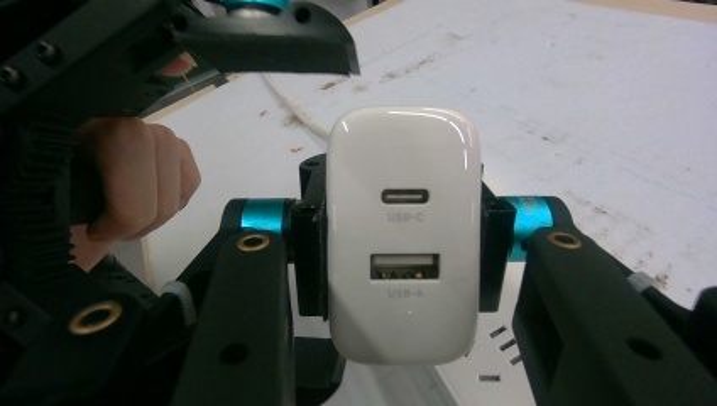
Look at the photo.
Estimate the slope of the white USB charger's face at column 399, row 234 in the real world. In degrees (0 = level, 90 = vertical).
53°
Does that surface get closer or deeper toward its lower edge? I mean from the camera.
deeper
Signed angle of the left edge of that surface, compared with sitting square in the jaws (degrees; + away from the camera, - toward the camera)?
1
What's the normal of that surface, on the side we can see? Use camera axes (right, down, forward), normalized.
[-0.01, 0.11, -0.99]
